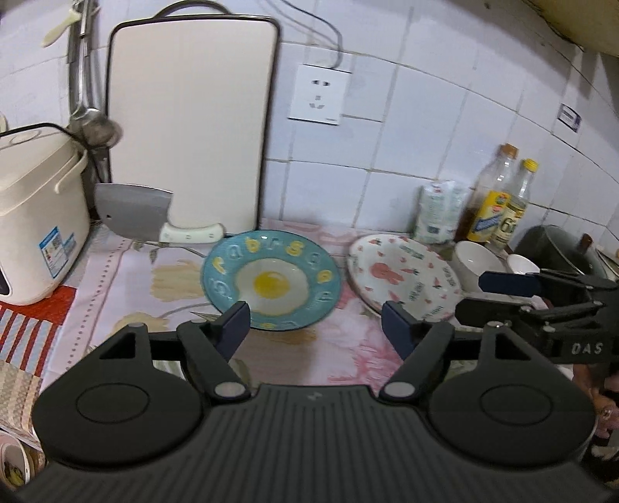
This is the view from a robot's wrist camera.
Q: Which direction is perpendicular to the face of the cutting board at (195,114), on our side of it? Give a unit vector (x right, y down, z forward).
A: x=0.13, y=0.55, z=-0.82
